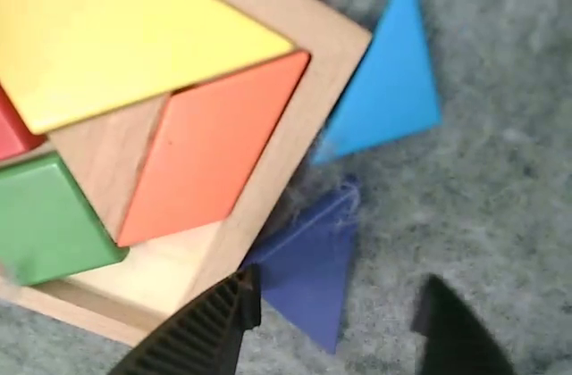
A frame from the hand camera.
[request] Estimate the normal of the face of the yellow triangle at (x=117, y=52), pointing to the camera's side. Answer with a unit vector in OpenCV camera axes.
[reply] x=-0.04, y=0.40, z=-0.91
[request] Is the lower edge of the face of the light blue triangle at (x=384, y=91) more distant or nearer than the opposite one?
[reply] More distant
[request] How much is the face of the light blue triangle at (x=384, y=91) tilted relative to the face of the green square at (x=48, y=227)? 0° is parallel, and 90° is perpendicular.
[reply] 2 degrees
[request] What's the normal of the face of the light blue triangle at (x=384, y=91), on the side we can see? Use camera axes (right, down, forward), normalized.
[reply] x=-0.07, y=0.42, z=-0.91
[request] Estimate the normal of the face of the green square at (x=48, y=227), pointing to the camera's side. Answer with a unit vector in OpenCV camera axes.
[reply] x=-0.07, y=0.39, z=-0.92
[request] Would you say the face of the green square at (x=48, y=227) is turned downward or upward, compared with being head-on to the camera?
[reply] Down
